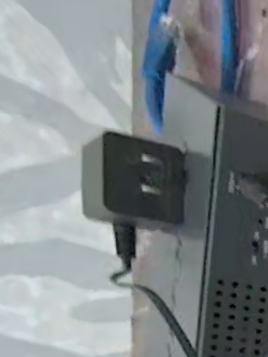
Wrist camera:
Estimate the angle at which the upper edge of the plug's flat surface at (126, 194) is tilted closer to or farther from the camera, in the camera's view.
farther by 1 degree
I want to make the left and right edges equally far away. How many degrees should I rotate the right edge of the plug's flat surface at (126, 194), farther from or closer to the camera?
turn it farther from the camera by 2 degrees
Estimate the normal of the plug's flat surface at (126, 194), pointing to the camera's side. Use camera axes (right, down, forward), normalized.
x=-0.03, y=-0.02, z=-1.00
